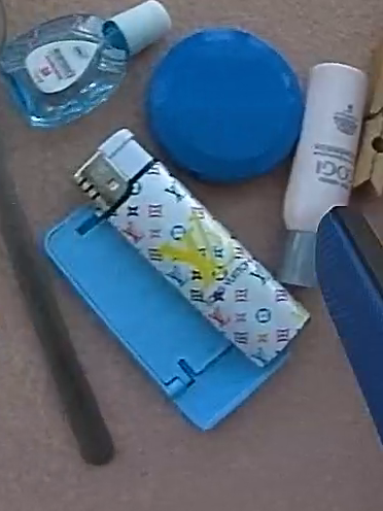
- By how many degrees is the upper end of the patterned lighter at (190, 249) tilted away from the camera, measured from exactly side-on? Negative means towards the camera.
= -5
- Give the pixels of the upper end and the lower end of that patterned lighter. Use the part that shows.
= (94, 150) and (288, 345)
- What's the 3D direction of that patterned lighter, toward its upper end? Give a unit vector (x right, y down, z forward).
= [-0.69, -0.71, -0.09]
